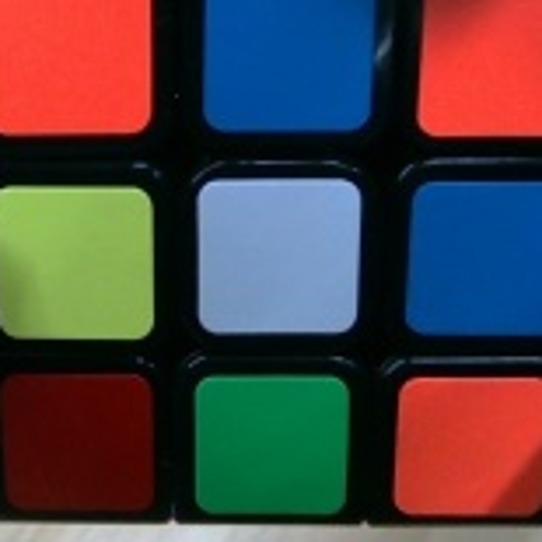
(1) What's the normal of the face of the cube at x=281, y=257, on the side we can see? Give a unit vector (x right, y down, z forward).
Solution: [0.07, 0.38, -0.92]
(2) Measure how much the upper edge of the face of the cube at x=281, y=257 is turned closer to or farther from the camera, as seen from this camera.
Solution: closer by 21 deg
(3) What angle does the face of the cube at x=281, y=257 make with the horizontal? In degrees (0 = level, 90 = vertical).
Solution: 61 deg
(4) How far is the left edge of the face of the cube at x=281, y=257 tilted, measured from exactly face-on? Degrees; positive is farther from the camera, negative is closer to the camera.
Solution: -5
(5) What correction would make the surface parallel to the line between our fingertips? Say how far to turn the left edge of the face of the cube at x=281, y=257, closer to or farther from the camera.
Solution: turn it closer to the camera by 3 deg
